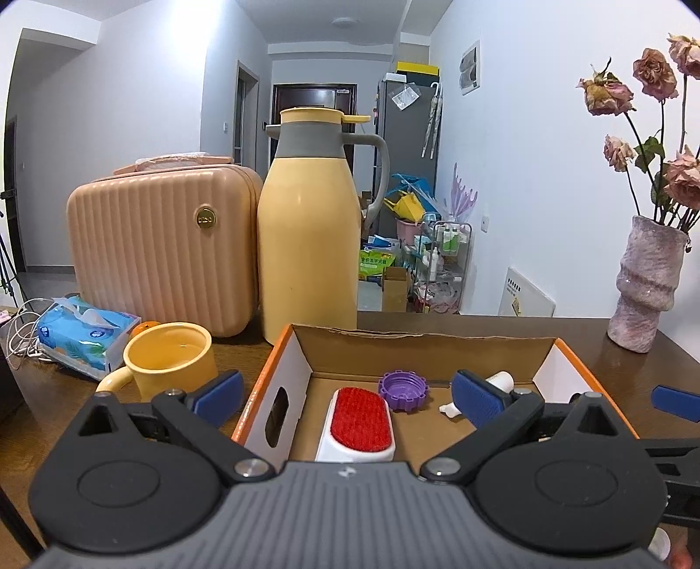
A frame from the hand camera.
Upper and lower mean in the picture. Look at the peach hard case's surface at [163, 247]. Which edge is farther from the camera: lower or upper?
The lower edge.
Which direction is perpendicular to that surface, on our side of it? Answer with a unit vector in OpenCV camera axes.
x=0.05, y=0.36, z=-0.93
